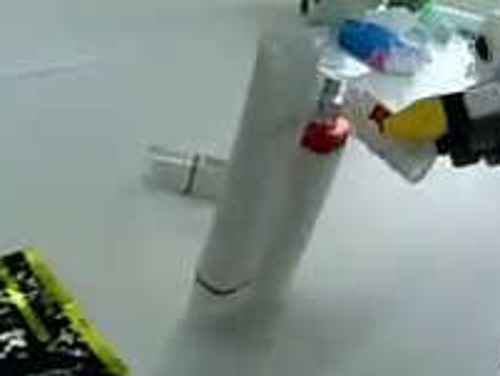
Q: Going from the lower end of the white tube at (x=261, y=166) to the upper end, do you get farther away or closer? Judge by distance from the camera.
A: closer
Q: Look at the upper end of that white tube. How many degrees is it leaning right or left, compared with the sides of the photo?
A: 18° right
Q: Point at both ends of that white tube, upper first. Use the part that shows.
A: (x=300, y=28) and (x=213, y=302)
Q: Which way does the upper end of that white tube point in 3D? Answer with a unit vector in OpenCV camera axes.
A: (0.28, -0.84, -0.46)
